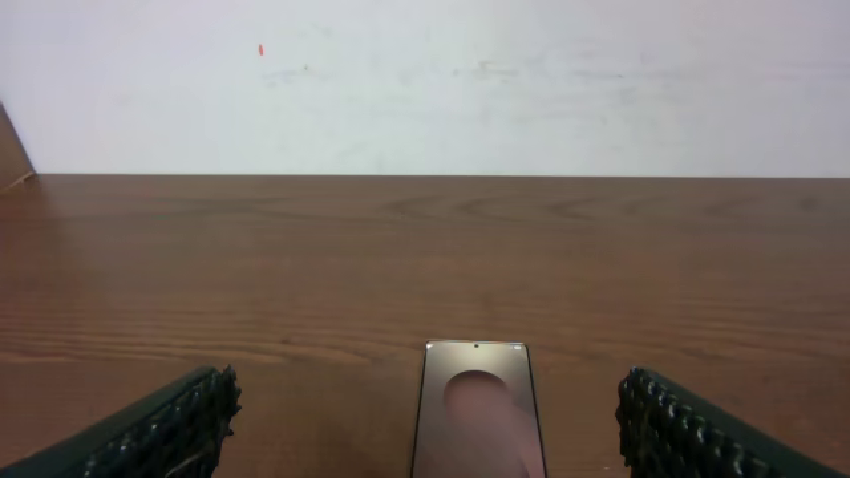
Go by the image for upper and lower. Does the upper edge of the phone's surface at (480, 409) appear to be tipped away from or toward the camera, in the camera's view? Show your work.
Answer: Normal (right, down, forward): [-0.04, -0.85, -0.53]
Result: Away.
